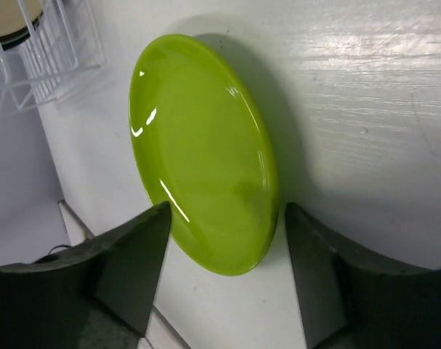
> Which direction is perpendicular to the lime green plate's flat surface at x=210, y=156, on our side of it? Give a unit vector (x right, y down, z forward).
x=-0.74, y=0.29, z=-0.60
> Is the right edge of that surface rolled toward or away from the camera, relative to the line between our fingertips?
Toward the camera
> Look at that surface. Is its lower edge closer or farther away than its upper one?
Farther away
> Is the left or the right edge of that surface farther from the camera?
The left edge
